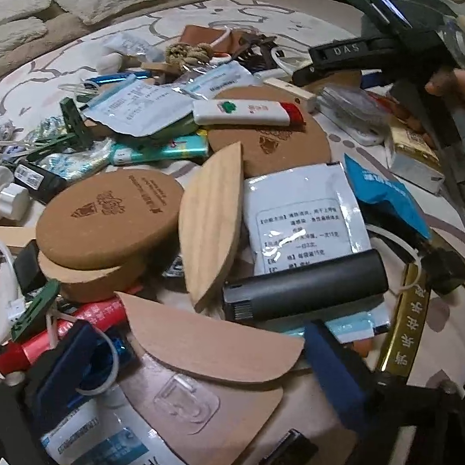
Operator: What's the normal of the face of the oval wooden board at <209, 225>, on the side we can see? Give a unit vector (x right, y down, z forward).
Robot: (-0.07, -0.46, -0.88)
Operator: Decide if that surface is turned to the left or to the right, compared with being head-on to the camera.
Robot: left
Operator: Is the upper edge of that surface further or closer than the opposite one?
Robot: further
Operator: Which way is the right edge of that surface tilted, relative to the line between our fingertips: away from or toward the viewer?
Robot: toward
